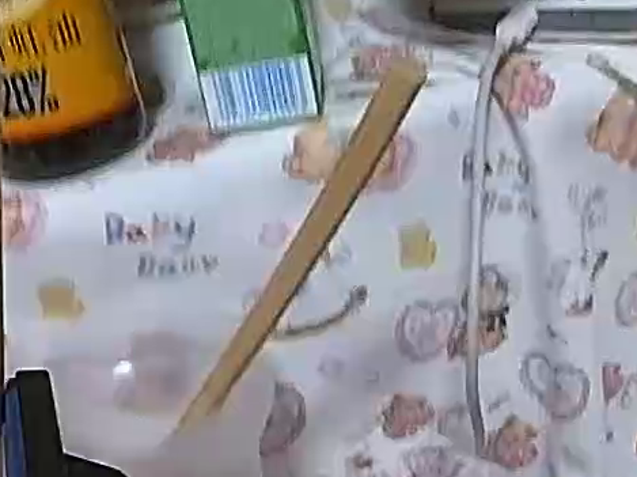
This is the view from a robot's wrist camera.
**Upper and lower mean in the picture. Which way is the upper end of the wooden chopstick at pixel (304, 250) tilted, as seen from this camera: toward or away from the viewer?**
Toward

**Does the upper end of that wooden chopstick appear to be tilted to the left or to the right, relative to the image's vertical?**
Right

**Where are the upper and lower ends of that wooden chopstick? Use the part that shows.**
(414, 59) and (181, 434)

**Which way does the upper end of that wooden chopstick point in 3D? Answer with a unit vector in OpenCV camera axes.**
(0.41, -0.64, -0.65)

